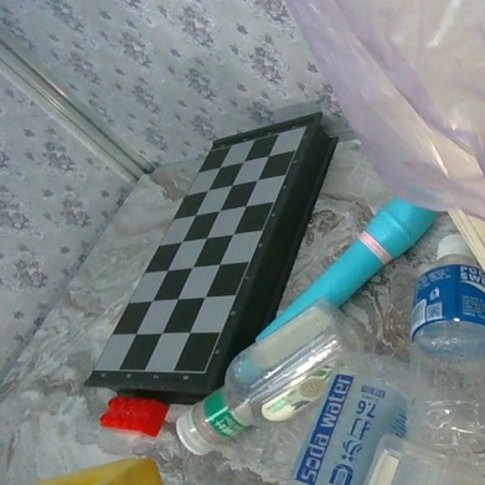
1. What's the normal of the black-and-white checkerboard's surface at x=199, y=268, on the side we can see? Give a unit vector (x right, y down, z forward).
(-0.60, -0.59, -0.54)
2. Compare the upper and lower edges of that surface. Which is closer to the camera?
Lower.
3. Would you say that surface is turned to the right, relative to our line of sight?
No.
